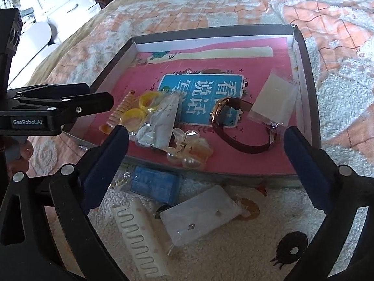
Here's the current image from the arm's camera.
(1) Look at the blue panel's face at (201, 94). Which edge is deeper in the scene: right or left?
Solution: left
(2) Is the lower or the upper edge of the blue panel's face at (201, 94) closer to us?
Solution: lower
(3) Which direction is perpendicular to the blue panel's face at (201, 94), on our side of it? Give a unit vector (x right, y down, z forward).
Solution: (-0.29, -0.47, -0.83)
